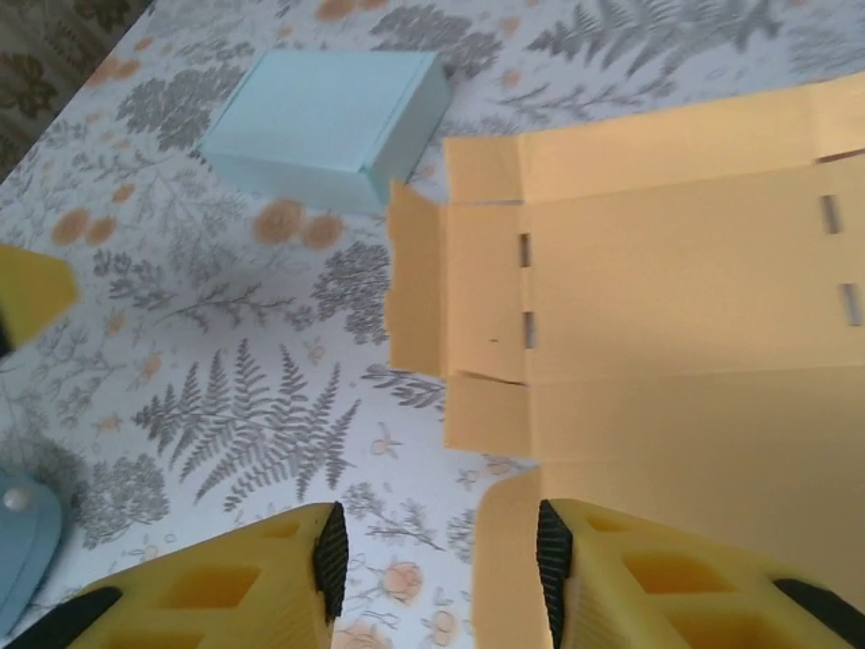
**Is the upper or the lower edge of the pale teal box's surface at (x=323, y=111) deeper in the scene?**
The upper edge

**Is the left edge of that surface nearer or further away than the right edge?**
Further away

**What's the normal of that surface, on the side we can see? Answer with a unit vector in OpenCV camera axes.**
[-0.30, -0.42, -0.86]

